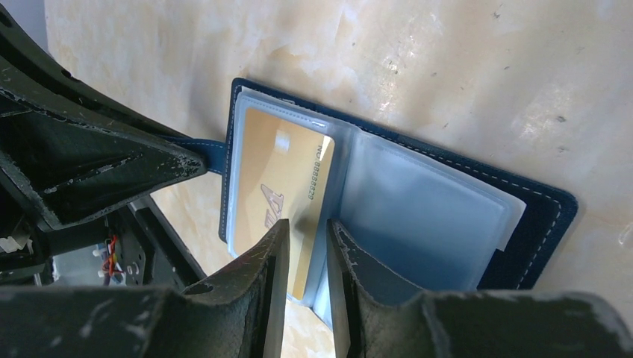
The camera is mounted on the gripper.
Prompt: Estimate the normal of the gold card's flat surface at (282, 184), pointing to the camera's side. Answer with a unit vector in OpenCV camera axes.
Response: (-0.65, 0.17, -0.74)

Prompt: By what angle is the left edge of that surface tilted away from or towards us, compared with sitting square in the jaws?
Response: Away by 41°.

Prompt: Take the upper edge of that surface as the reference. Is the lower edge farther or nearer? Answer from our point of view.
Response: Farther.

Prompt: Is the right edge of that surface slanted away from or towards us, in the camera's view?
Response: Towards.

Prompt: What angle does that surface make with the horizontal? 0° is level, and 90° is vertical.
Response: 1°.

